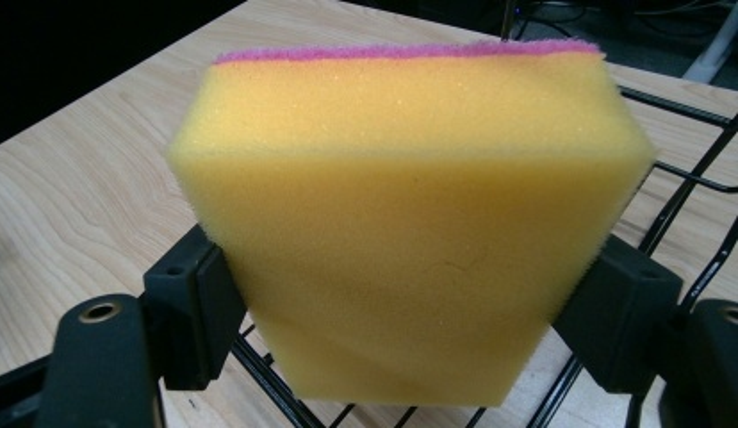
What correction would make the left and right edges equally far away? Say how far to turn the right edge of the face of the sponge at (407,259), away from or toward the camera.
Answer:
turn it away from the camera by 1 degree
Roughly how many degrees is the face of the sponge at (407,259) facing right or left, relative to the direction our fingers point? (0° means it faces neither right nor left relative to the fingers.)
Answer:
left by 6 degrees
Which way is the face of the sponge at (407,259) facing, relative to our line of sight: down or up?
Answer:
down
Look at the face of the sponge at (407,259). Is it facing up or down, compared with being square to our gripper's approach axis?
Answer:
down
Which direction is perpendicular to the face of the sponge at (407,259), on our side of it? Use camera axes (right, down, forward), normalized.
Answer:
[-0.07, 0.74, -0.67]
